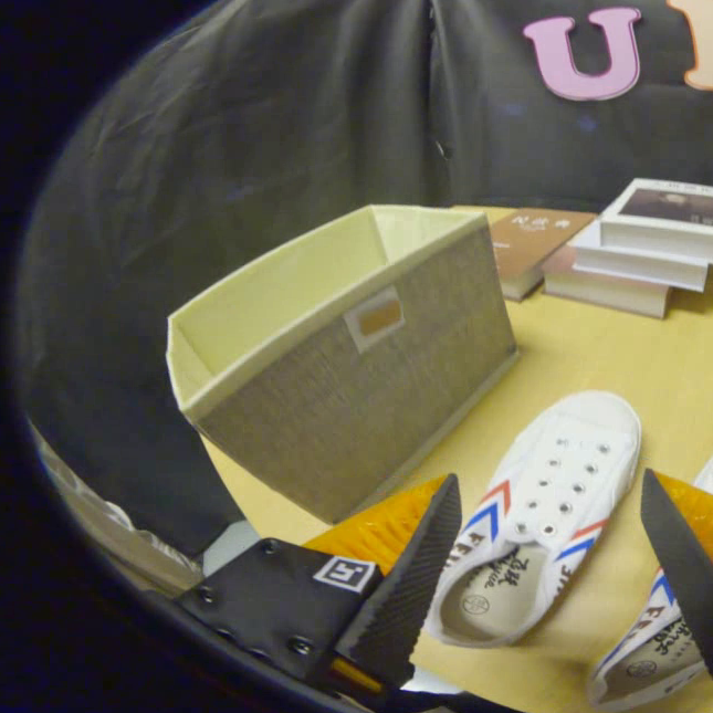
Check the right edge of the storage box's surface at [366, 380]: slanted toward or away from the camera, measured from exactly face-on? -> away
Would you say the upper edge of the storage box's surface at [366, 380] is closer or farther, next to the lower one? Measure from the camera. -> closer
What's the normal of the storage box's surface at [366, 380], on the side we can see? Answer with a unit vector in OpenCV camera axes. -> x=0.53, y=0.34, z=-0.78
